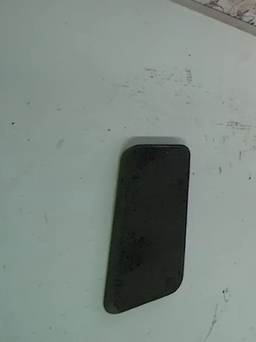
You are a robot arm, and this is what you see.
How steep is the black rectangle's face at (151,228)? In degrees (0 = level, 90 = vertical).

4 deg

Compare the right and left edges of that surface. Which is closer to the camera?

The left edge

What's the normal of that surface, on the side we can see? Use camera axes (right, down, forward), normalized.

x=0.56, y=-0.14, z=-0.82

